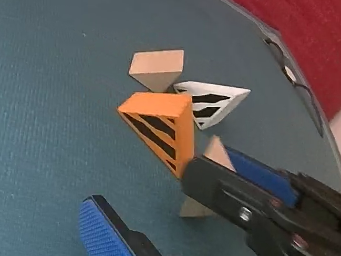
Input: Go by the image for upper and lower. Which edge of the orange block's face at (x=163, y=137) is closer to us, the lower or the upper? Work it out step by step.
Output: Normal (right, down, forward): (-0.33, 0.41, -0.85)
Result: the upper edge
